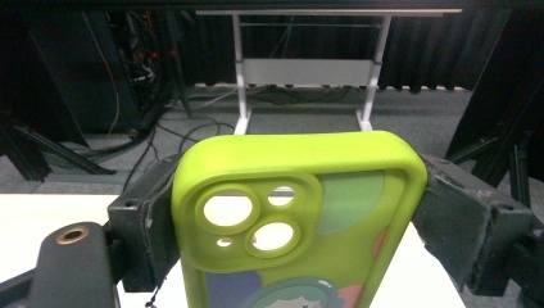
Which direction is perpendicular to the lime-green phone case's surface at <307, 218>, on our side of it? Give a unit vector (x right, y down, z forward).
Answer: (0.17, 0.47, -0.87)
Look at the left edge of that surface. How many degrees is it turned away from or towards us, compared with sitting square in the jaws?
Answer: Towards by 9 degrees.
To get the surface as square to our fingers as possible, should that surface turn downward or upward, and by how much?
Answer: Turn it up by 10 degrees.
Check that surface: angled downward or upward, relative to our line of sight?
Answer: Down.
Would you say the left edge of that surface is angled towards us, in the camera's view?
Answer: Yes.
